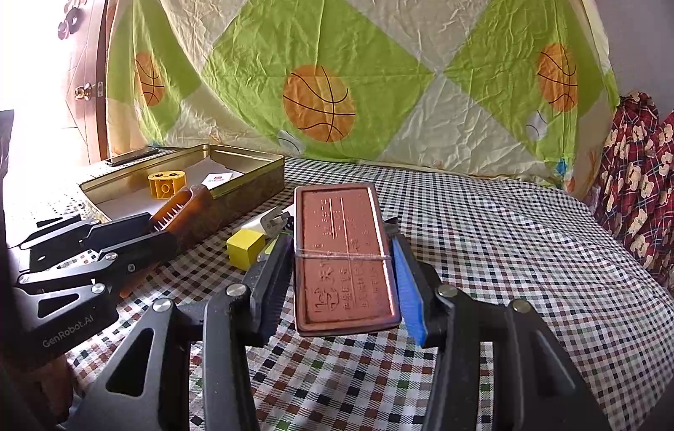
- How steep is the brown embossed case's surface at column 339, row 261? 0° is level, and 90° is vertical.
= 31°
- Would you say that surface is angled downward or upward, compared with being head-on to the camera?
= upward
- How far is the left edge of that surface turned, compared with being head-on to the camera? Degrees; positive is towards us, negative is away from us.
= 0
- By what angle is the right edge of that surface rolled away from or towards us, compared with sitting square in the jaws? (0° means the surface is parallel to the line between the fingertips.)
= 0°
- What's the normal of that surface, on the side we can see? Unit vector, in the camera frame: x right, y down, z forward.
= [-0.01, -0.52, -0.85]
